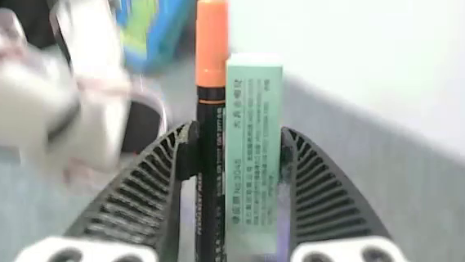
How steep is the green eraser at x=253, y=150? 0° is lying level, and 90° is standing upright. 69 degrees.
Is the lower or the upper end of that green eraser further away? Lower.
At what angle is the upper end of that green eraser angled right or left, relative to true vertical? 3 degrees left.
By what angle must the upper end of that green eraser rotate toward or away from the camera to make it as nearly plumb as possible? Turn it 21 degrees toward the camera.
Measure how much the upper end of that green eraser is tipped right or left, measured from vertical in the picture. 1 degree right.
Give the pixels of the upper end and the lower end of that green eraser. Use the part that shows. x=254, y=53 and x=250, y=261
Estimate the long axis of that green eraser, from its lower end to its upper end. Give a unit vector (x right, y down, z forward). x=0.00, y=-0.92, z=-0.39
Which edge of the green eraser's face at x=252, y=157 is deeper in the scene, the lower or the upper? Lower.
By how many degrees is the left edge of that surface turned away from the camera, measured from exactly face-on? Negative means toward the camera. 3
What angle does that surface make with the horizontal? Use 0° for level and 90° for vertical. 69 degrees.
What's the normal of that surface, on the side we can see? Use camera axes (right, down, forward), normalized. x=-0.10, y=0.39, z=-0.92
